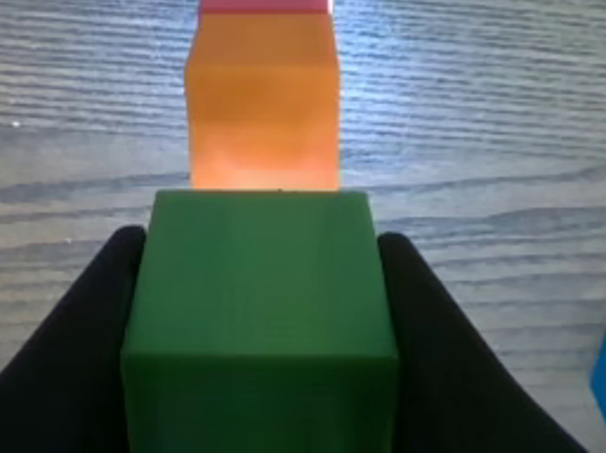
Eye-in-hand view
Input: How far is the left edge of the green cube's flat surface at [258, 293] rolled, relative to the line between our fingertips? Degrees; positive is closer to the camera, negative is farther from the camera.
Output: 0
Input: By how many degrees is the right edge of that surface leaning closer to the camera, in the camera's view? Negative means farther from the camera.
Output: -1
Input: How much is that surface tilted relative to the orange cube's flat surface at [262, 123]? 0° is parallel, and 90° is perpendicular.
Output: 73°
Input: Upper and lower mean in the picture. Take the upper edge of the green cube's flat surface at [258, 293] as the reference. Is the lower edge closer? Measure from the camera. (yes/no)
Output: yes
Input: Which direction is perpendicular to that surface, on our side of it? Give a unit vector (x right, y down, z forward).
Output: (0.05, -0.72, -0.70)
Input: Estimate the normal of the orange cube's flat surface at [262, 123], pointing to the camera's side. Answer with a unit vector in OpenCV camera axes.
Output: (-0.03, 0.46, -0.89)
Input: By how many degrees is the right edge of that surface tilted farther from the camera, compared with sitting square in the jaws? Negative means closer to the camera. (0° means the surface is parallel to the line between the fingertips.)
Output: -4
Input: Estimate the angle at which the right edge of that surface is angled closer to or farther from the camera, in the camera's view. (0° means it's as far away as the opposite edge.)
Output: closer to the camera by 5°
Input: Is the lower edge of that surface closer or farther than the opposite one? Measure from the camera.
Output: farther
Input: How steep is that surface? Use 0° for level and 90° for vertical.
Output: 8°
